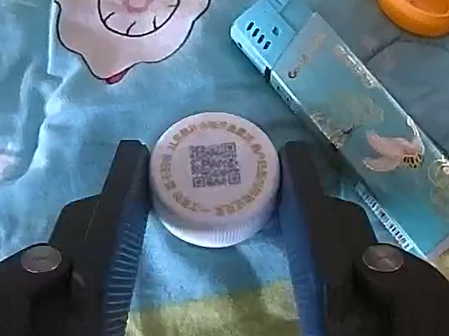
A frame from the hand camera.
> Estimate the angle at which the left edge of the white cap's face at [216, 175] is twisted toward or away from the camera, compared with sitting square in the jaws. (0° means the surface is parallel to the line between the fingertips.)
Toward by 1 degree
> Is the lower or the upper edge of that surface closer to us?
Lower
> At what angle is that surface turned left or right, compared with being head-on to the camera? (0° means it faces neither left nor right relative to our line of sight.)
Right by 1 degree
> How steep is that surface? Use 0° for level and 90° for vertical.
1 degree
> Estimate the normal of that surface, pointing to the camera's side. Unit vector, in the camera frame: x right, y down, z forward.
x=0.04, y=-0.40, z=-0.92
